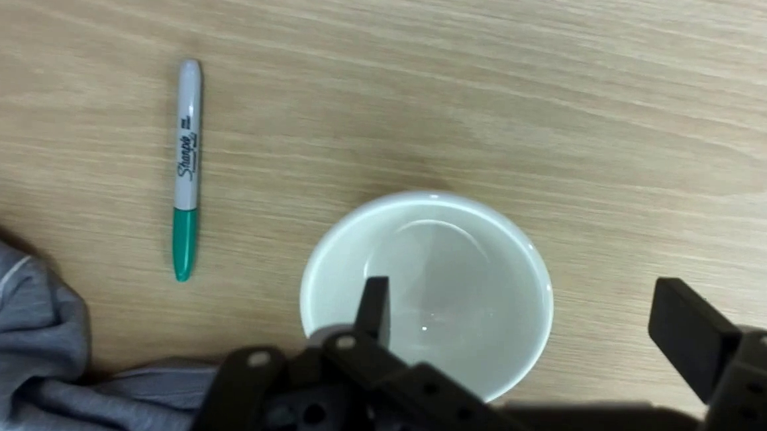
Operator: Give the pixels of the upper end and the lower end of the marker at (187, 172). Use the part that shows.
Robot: (191, 59) and (182, 281)
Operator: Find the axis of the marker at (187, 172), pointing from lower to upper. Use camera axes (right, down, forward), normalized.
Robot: x=0.18, y=-0.93, z=-0.32
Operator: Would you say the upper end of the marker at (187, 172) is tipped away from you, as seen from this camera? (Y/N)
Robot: N
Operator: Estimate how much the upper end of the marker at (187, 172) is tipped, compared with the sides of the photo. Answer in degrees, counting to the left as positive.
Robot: -2
